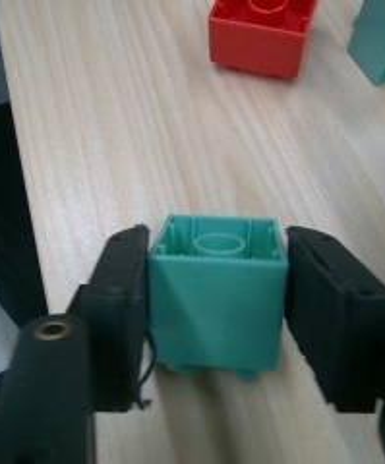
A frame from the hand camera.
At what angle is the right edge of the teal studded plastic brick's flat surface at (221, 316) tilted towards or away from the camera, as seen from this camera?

0°

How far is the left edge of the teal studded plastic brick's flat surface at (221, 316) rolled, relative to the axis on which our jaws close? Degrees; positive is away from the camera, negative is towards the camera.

5

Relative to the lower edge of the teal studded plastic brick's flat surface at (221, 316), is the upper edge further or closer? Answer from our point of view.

closer

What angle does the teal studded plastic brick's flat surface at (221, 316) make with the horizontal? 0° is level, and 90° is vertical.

34°

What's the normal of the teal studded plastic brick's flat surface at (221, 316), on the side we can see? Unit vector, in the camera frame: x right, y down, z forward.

(-0.06, 0.20, -0.98)

